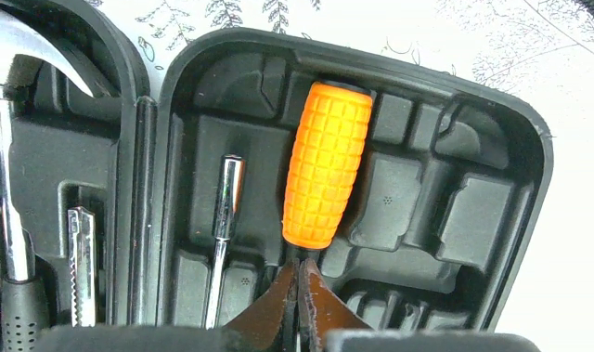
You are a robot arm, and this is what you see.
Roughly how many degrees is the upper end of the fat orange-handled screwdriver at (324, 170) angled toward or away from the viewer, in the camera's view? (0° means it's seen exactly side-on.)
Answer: 7 degrees toward
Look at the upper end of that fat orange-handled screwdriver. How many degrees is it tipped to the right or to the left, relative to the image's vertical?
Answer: 14 degrees right
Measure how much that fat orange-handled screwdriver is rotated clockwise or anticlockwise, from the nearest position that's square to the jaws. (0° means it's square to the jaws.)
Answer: 17 degrees clockwise
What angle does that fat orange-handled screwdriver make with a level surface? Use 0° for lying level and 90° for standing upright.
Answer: 7 degrees
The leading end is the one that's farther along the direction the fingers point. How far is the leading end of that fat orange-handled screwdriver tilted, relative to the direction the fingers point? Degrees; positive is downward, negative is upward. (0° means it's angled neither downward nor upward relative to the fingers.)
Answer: -55
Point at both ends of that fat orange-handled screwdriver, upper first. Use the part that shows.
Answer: (345, 86) and (303, 249)
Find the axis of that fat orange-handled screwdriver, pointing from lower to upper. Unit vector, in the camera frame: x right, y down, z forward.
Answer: [0.23, -0.96, -0.14]
